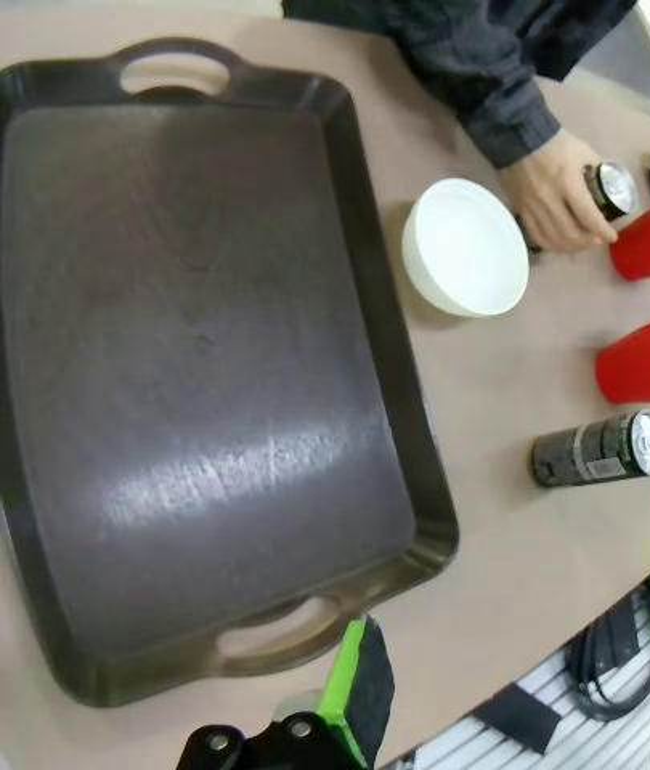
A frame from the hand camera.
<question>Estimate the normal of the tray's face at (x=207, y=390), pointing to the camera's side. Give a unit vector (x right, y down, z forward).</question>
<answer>[0.44, -0.20, -0.88]</answer>
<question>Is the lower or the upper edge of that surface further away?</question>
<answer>The upper edge.</answer>
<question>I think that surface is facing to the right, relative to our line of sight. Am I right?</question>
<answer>Yes.</answer>
